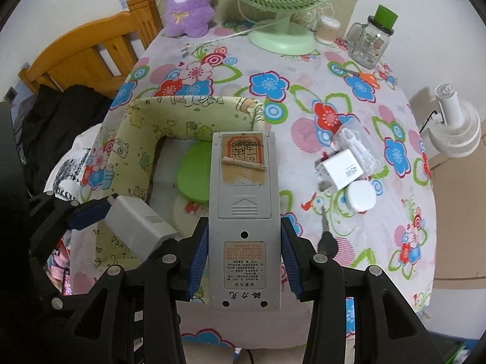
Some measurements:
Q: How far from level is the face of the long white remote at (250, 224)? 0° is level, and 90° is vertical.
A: 5°
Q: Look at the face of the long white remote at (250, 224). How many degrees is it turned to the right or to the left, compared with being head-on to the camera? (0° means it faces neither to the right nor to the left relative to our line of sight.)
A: left by 2°
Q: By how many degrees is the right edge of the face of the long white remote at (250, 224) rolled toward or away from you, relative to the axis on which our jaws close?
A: toward by 4°
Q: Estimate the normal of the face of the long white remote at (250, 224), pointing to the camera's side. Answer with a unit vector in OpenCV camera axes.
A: x=-0.07, y=-0.24, z=-0.97
